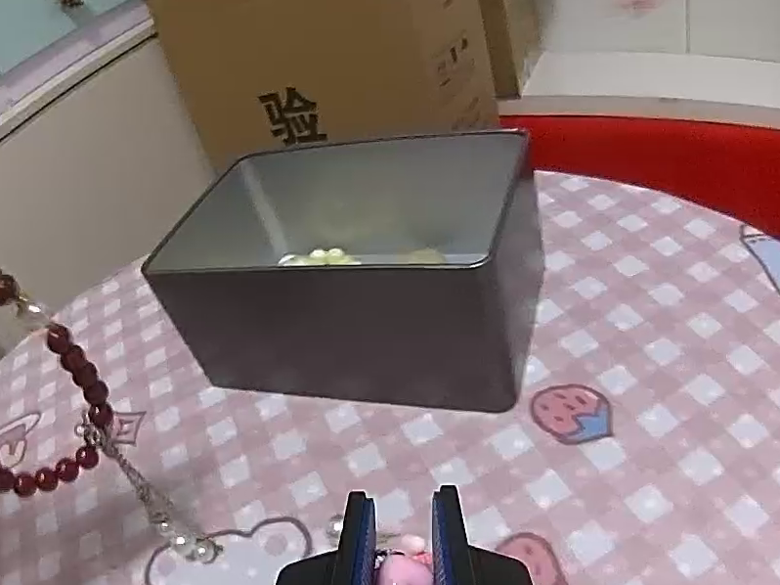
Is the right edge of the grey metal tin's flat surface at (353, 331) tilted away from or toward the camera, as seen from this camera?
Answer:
Toward the camera.
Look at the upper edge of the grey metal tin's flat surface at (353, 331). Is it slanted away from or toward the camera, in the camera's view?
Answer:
Toward the camera.
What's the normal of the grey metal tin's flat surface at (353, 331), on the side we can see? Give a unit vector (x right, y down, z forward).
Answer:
(-0.29, 0.66, -0.69)
